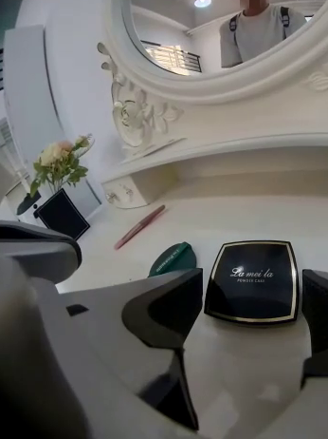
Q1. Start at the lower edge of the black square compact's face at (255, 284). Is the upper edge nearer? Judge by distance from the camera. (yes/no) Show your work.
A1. Normal (right, down, forward): x=-0.51, y=-0.72, z=-0.48
Result: no

